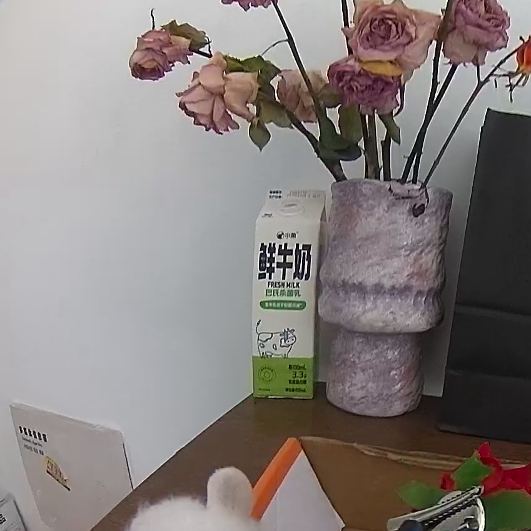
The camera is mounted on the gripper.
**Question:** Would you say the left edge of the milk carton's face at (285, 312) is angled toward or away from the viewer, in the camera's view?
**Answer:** Away

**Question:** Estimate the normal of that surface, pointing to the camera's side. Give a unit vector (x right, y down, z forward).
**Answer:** x=-0.23, y=0.06, z=-0.97

